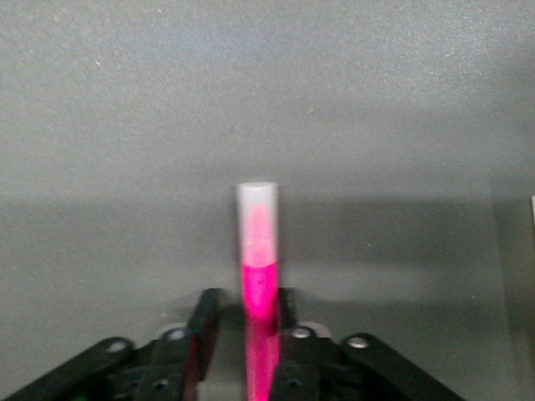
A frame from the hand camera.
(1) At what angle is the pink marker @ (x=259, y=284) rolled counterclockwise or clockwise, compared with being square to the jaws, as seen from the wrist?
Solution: 1° CCW.
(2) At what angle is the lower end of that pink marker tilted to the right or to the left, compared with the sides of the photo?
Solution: 2° right.
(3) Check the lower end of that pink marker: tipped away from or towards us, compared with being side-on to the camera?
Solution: Away.
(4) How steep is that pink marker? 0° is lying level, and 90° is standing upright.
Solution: 4°.
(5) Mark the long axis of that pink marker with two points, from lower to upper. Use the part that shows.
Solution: (x=263, y=400) and (x=255, y=183)
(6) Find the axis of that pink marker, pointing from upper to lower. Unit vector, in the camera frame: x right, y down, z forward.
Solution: x=0.03, y=0.99, z=0.13
